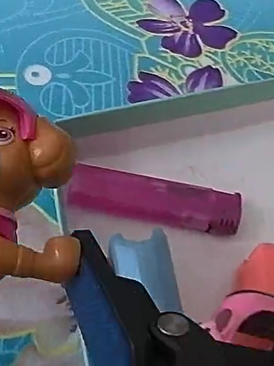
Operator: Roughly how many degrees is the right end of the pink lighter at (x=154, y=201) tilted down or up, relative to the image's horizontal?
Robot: down by 12 deg
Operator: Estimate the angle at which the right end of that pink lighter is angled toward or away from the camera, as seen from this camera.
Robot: away by 5 deg
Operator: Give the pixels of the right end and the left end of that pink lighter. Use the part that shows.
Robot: (x=240, y=219) and (x=67, y=181)
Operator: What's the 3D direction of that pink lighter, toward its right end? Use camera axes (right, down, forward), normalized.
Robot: (0.98, 0.21, 0.03)
